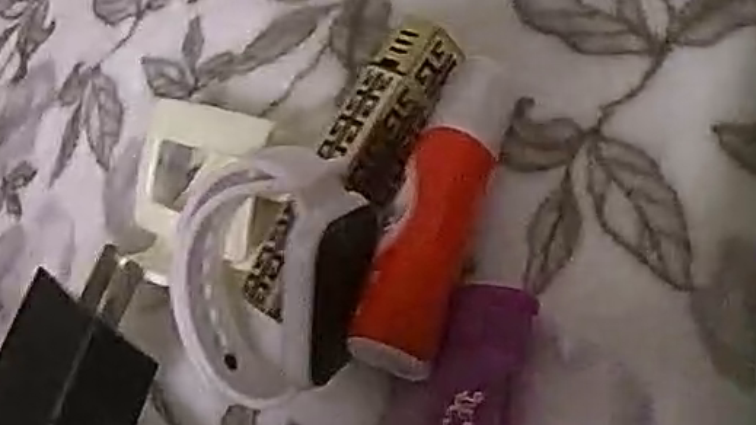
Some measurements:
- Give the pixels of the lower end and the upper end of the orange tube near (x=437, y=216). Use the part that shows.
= (x=390, y=373) and (x=496, y=64)
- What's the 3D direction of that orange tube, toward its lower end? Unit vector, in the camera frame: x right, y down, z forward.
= x=-0.35, y=0.86, z=-0.37
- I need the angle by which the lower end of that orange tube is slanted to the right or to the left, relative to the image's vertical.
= Left by 19°
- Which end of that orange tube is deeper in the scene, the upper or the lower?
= Upper
